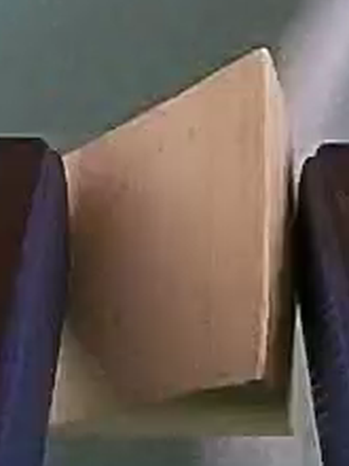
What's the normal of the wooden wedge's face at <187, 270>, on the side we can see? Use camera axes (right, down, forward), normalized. [-0.70, -0.31, -0.64]
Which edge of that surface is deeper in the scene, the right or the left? The left edge
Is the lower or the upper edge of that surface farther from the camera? The upper edge
